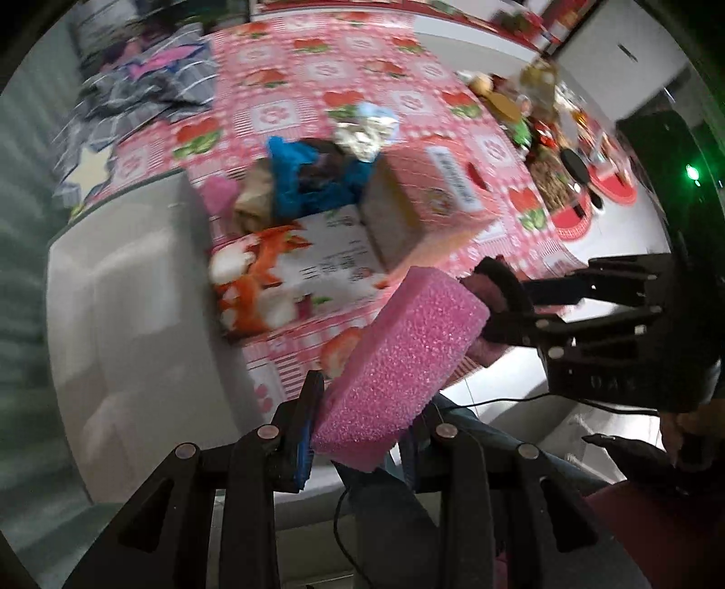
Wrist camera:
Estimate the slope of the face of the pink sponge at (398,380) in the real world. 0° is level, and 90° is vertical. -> 21 degrees
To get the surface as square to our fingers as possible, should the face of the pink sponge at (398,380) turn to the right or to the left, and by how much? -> Turn it right by 4 degrees
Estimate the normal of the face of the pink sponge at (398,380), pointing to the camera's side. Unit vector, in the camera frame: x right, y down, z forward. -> (-0.04, 0.04, -1.00)
